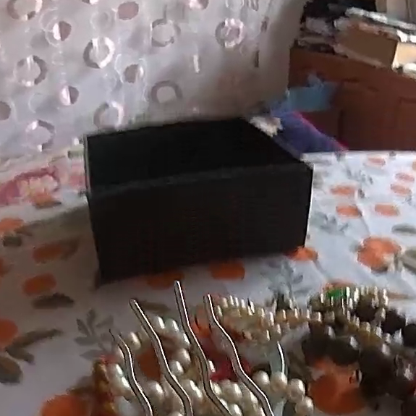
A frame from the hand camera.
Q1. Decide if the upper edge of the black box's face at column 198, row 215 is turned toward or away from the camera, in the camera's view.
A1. toward the camera

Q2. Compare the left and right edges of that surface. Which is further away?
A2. the right edge

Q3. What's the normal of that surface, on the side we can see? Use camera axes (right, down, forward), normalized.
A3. [0.26, 0.44, -0.86]

